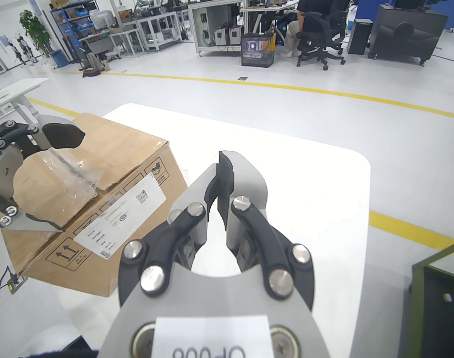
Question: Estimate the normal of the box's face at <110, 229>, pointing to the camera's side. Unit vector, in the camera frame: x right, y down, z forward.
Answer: x=0.83, y=0.36, z=-0.44

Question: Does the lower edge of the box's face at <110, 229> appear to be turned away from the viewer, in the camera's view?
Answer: Yes

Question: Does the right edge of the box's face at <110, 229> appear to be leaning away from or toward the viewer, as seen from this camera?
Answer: Away from the viewer

